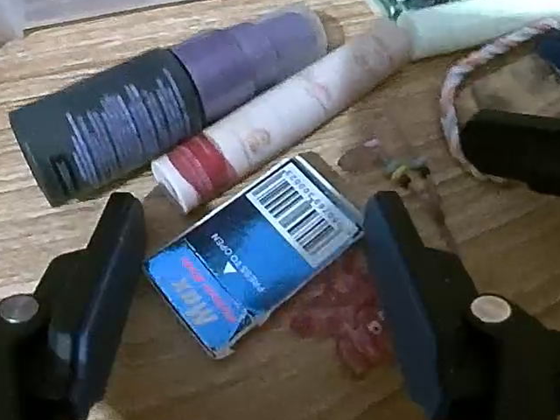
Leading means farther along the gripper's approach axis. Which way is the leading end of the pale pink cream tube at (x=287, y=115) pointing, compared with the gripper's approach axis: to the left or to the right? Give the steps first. Ends: right (x=408, y=33); left (x=165, y=194)
Axis, left to right (right, down, forward): [0.75, -0.56, 0.35]
Fingers: [-0.05, -0.50, 0.86]
Result: to the right
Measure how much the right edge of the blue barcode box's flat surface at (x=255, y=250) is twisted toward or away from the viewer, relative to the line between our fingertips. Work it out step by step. Normal (right, down, forward): [0.11, -0.38, -0.92]
Line between the fingertips: [1.00, 0.00, 0.06]
Result: away from the viewer by 3°
